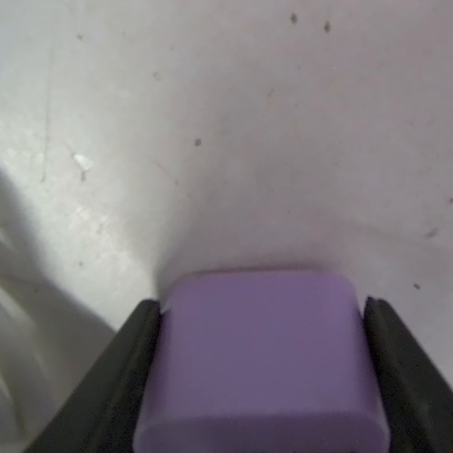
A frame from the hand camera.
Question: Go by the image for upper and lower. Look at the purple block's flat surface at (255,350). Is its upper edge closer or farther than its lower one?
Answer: Farther.

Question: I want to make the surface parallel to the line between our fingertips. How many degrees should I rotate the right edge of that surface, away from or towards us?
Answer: Turn it towards us by 3°.

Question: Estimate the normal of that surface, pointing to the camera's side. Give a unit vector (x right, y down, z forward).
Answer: (-0.02, -0.67, -0.74)

